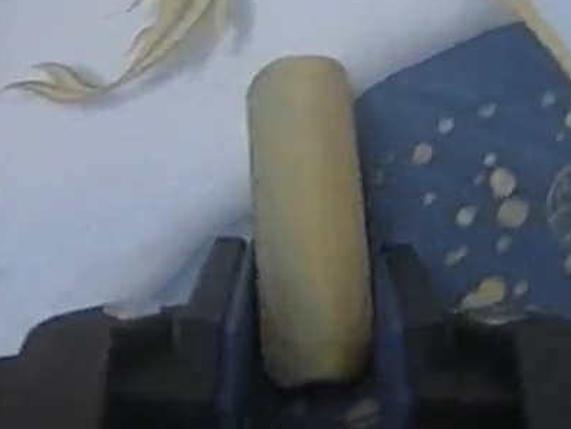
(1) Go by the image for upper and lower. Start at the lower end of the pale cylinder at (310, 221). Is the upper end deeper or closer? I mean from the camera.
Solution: deeper
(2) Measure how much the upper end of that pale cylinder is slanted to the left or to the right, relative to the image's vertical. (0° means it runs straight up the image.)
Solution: left by 3°
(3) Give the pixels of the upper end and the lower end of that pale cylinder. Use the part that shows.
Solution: (301, 56) and (318, 386)
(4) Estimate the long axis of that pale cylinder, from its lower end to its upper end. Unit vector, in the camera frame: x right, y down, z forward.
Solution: x=-0.04, y=-0.95, z=0.31
